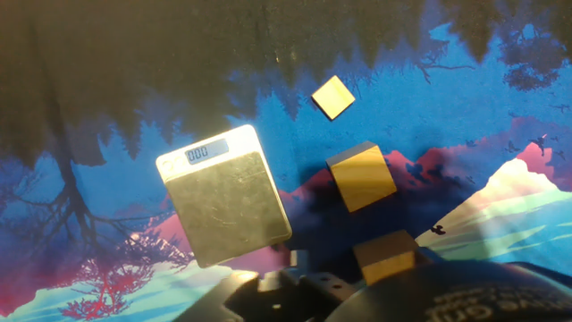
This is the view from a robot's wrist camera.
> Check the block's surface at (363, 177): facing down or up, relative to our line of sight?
down
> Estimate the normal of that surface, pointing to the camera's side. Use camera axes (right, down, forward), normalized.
x=-0.04, y=0.14, z=-0.99
